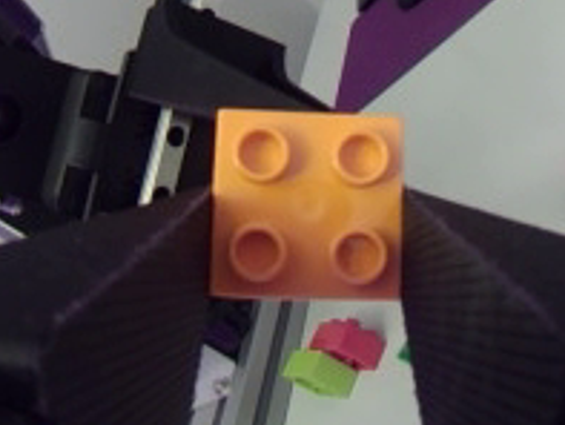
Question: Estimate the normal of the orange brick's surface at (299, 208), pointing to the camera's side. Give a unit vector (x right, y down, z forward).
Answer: x=-0.09, y=0.11, z=-0.99

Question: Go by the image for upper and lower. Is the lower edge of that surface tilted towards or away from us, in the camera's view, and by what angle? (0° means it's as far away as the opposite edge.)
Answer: Away by 6°.

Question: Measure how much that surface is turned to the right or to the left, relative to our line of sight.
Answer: Left by 4°.

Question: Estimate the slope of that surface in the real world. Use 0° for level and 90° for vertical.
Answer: 69°.

